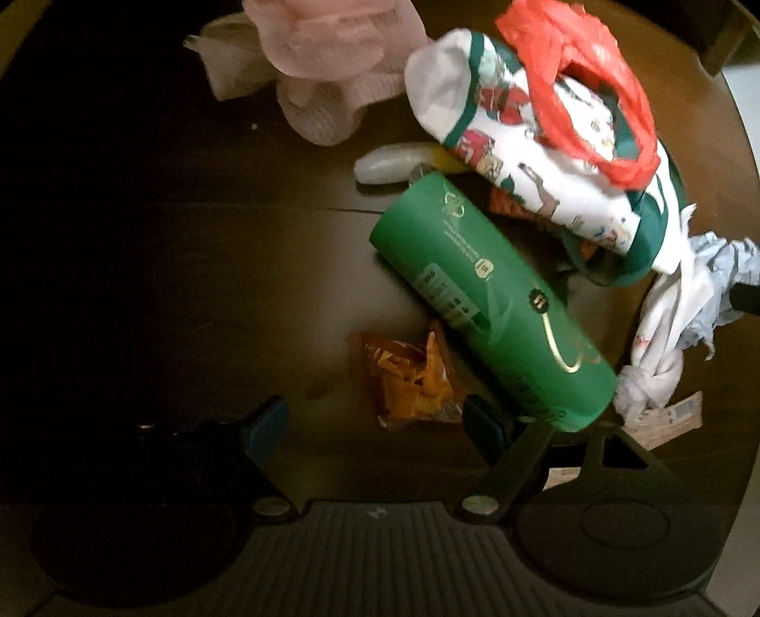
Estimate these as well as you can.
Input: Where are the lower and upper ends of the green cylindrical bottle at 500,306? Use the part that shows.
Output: 592,420 and 397,199
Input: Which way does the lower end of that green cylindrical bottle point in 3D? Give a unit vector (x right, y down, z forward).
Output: [0.69, 0.72, -0.04]
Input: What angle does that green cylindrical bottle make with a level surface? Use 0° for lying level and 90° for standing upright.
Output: 0 degrees
